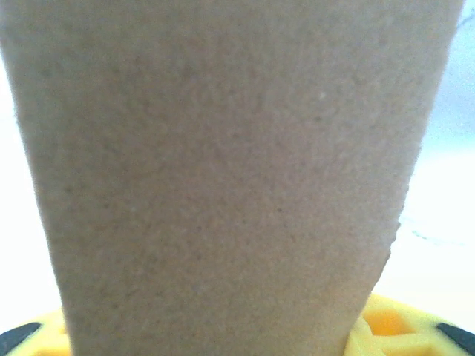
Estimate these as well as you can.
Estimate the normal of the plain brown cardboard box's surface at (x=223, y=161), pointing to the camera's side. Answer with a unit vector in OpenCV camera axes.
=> x=0.24, y=0.28, z=-0.93
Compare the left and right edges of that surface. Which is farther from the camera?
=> The right edge
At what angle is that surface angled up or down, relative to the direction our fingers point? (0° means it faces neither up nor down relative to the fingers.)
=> 8 degrees up
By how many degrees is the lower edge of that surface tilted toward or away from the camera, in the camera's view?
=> 13 degrees away from the camera
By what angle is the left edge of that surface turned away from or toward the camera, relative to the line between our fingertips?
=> 15 degrees toward the camera
